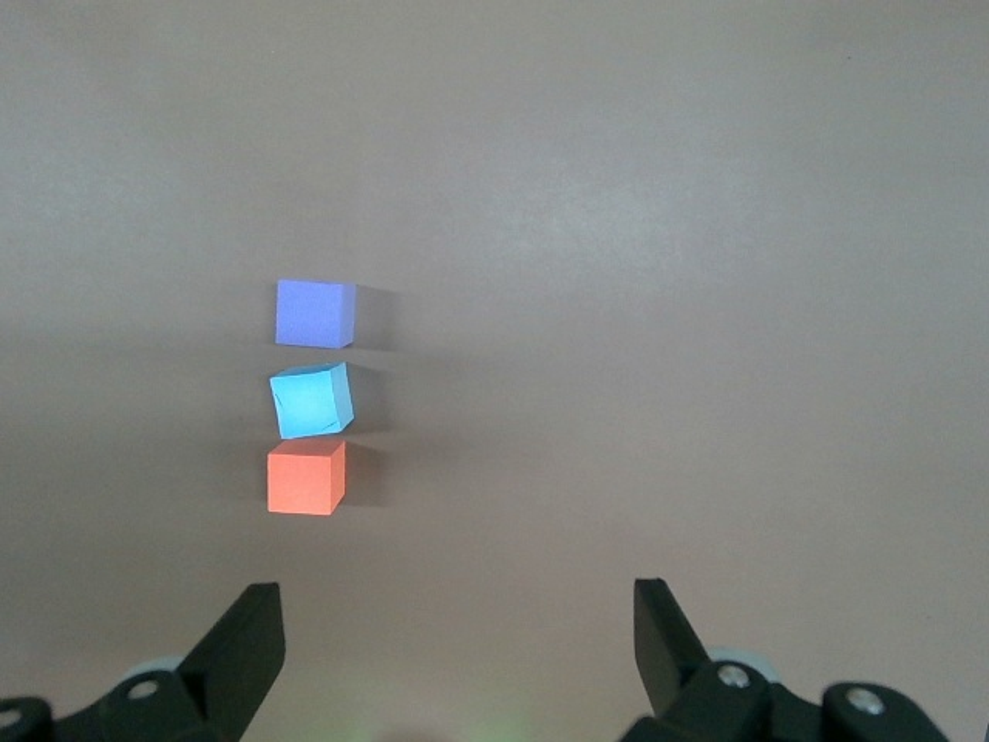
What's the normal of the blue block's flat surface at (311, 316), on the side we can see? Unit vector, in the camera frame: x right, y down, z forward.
(0.01, 0.19, -0.98)
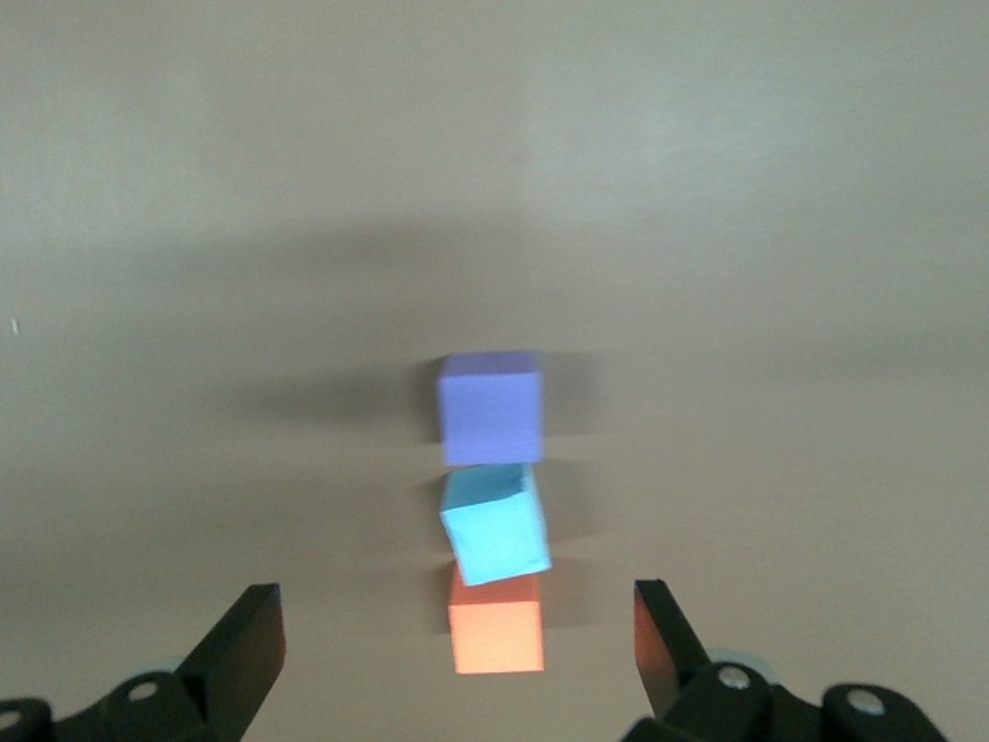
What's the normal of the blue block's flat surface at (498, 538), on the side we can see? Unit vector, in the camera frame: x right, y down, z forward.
(0.00, 0.30, -0.95)
